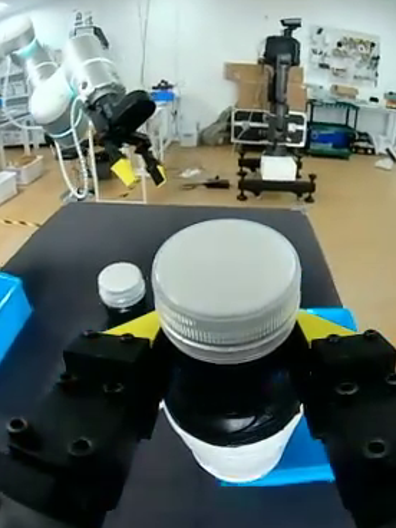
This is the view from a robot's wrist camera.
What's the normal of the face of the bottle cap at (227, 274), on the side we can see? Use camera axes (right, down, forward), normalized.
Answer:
[-0.13, -0.66, -0.74]
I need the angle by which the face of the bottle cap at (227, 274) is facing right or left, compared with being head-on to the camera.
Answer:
left by 5°
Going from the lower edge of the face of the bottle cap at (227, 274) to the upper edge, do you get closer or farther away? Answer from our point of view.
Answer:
farther away
